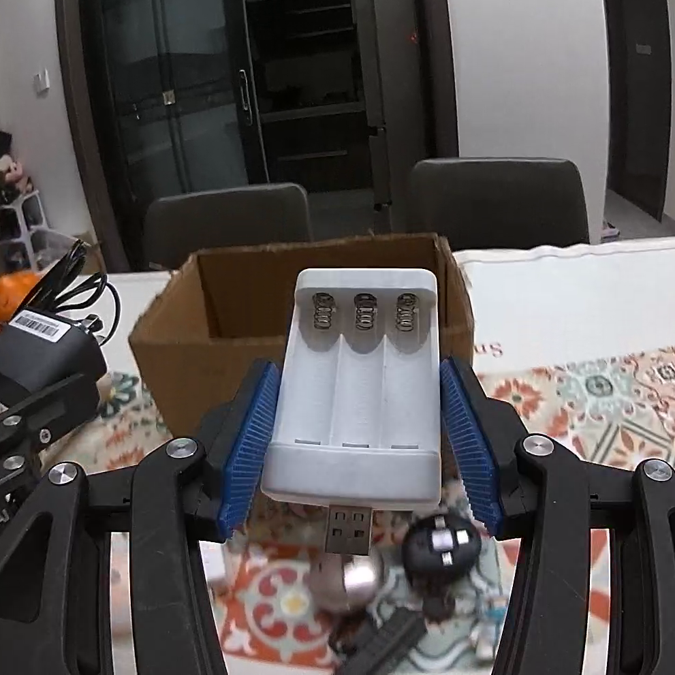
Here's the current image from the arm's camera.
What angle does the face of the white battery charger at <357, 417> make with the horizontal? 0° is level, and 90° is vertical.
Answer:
18 degrees
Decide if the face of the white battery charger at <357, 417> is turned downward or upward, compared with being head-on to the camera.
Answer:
Up
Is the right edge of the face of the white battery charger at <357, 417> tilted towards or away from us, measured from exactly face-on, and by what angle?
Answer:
Towards by 3 degrees
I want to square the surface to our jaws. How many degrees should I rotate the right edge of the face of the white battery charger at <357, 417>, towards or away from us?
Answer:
Turn it away from us by 3 degrees
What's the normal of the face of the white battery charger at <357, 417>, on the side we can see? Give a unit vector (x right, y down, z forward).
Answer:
[-0.08, -0.60, -0.80]
